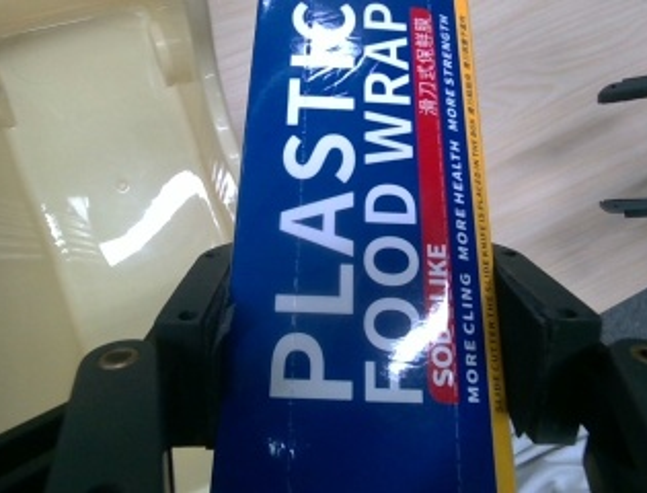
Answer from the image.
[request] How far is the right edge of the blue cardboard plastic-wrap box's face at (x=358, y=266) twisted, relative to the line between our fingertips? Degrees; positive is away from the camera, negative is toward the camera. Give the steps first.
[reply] Normal (right, down, forward): x=0.03, y=-0.32, z=-0.95
Line between the fingertips: x=1.00, y=0.00, z=0.02
Result: 0
